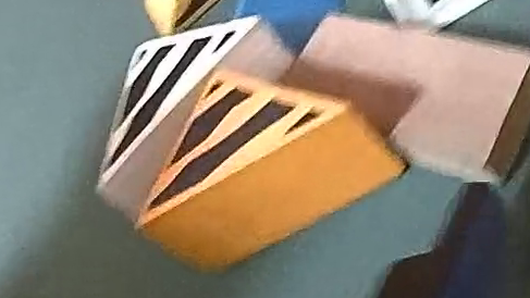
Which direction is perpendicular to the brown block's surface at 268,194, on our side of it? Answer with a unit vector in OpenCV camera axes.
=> (0.15, 0.76, -0.63)
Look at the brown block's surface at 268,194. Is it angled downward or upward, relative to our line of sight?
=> downward
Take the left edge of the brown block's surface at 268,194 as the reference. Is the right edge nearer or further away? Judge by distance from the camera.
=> further away
